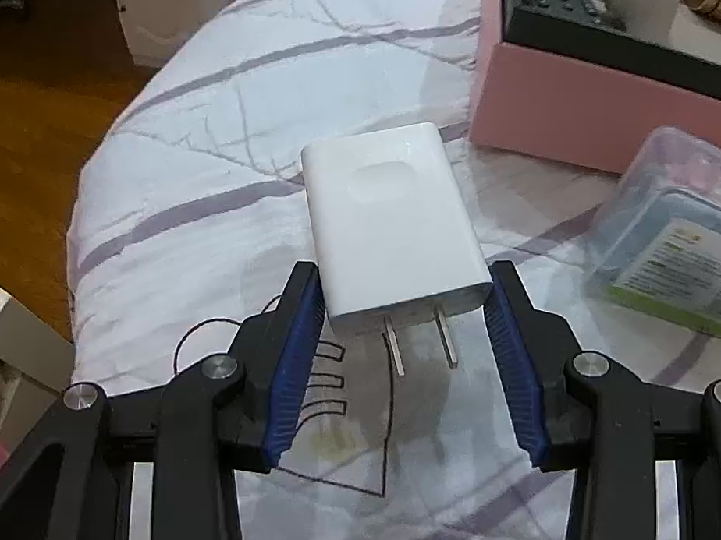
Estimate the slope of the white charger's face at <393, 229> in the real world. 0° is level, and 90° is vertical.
7°
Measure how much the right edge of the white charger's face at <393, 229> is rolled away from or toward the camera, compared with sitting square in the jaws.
1° toward the camera
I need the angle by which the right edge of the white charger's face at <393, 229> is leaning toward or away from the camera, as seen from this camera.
0°
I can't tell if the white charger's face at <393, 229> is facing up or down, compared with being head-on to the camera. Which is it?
up
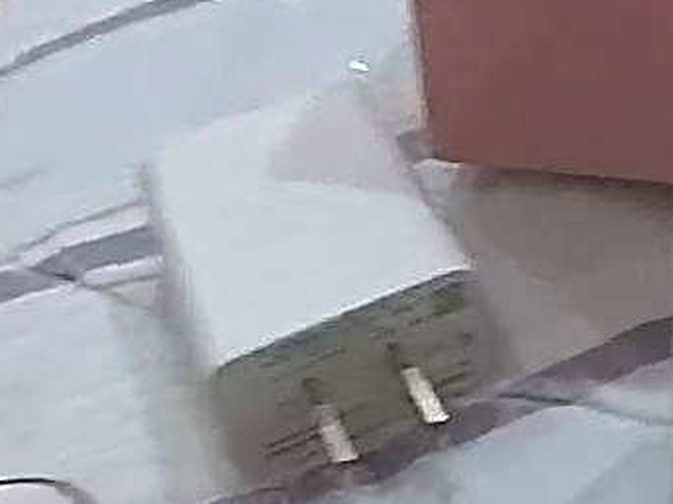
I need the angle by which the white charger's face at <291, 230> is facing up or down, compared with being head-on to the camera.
50° up
